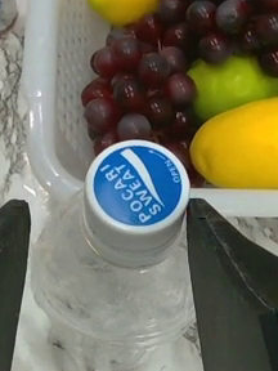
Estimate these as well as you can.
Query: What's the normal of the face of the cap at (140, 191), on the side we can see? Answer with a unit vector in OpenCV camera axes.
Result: (0.11, -0.44, -0.89)
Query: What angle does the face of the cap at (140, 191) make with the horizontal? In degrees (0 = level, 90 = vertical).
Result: 7 degrees
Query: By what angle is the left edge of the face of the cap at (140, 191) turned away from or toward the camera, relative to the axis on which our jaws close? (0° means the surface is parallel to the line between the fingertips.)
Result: toward the camera by 6 degrees
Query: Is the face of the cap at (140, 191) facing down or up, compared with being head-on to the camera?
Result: up
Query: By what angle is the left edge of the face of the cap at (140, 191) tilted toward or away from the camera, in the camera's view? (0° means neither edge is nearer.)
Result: toward the camera by 7 degrees
